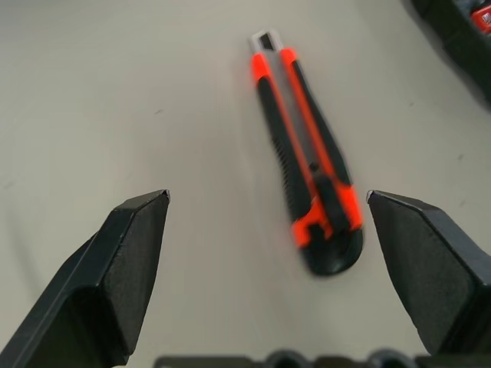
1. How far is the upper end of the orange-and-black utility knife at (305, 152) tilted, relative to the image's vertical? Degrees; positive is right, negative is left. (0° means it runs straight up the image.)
-18
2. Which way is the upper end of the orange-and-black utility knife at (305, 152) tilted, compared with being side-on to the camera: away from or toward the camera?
away
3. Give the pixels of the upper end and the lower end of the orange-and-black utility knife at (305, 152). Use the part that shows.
(264, 30) and (344, 271)
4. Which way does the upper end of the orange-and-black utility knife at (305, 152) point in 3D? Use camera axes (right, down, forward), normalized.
[-0.23, -0.92, 0.31]
